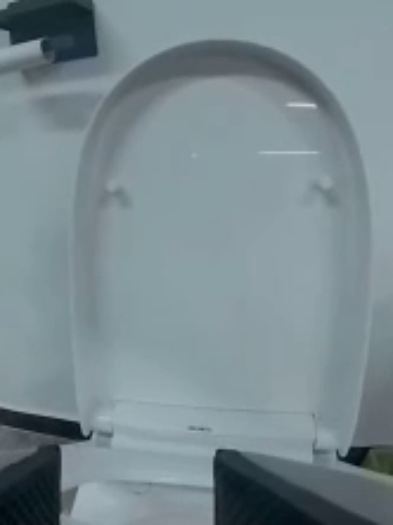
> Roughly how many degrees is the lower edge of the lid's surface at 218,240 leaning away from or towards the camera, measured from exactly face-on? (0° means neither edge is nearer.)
10 degrees away from the camera
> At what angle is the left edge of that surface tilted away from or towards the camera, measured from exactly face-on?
1 degree away from the camera
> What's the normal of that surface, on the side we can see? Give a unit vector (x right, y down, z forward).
[-0.08, 0.24, -0.97]
